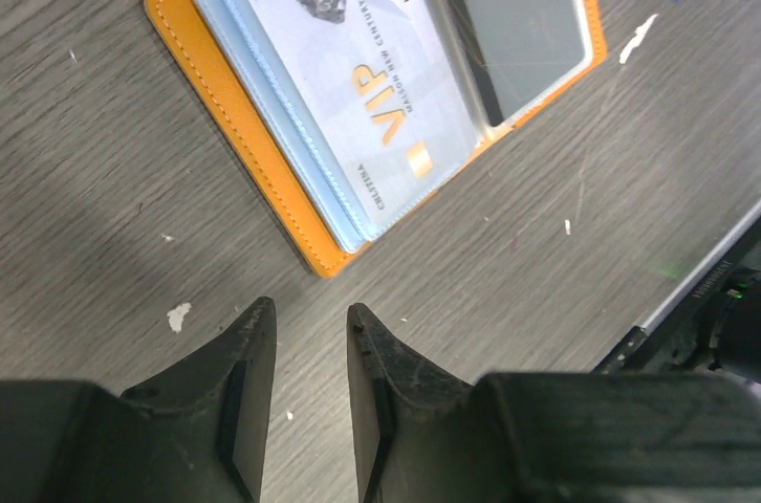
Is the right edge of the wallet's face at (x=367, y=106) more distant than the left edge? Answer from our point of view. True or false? true
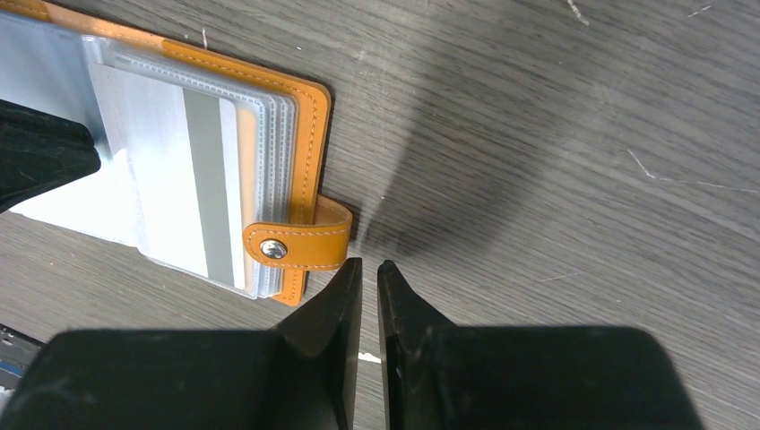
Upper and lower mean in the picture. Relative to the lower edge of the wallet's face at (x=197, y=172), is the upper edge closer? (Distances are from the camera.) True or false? true
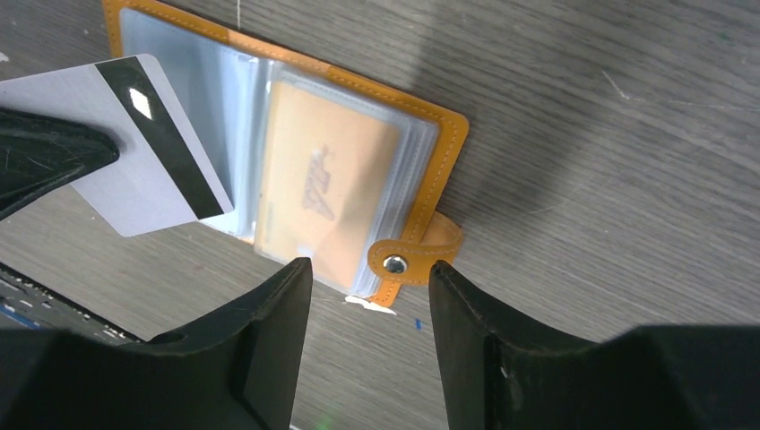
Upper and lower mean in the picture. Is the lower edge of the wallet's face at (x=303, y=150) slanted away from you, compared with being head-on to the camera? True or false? true
